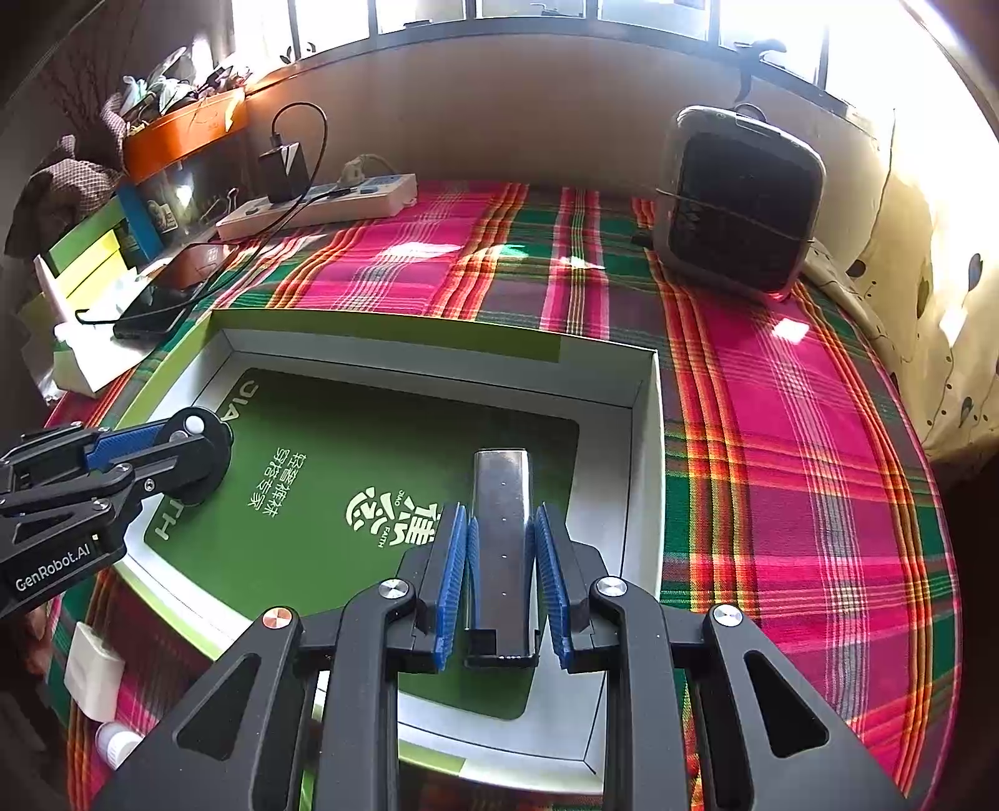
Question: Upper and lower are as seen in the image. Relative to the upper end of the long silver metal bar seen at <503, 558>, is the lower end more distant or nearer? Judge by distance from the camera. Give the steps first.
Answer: Ends: lower <499, 667>; upper <506, 448>
Axis, upper to lower (right, down, forward): x=-0.03, y=0.79, z=-0.61
Result: nearer

